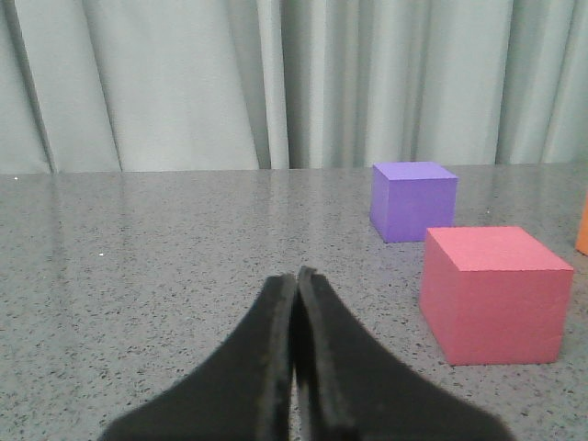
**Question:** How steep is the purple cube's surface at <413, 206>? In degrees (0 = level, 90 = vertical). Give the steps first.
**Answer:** Normal (right, down, forward): x=0.05, y=0.37, z=-0.93
Up: x=-0.01, y=-0.93, z=-0.37
Result: 90°

